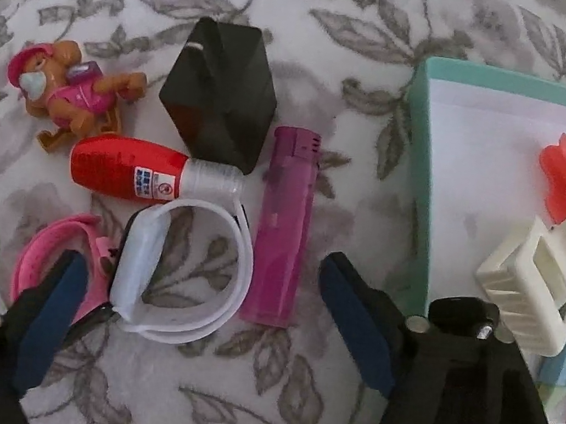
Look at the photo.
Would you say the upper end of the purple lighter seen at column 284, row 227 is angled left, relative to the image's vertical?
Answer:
No.
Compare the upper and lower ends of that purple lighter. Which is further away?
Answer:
Upper.
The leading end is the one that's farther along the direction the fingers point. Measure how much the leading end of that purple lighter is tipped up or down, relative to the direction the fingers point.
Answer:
56° up.
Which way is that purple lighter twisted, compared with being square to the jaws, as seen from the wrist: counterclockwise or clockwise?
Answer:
Clockwise.
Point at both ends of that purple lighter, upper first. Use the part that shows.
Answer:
column 299, row 127 and column 263, row 325
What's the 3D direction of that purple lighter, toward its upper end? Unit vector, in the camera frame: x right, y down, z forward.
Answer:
x=0.16, y=-0.96, z=0.22
